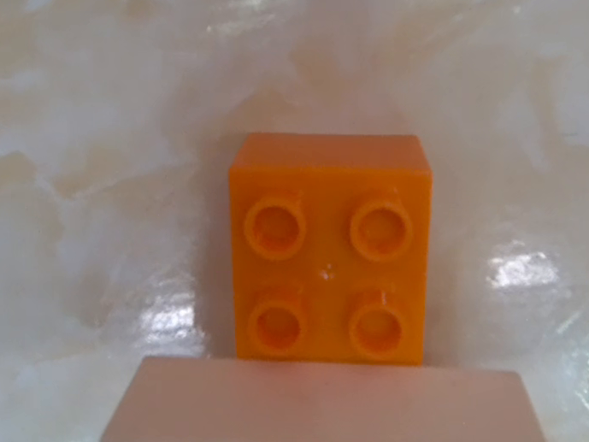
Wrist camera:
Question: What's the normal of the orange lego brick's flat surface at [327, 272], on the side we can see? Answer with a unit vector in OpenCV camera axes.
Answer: (-0.05, 0.38, -0.92)

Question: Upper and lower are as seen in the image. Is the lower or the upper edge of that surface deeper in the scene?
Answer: The lower edge

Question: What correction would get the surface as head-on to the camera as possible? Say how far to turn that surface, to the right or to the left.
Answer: 0°

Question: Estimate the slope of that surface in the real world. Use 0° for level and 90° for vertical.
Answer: 1°

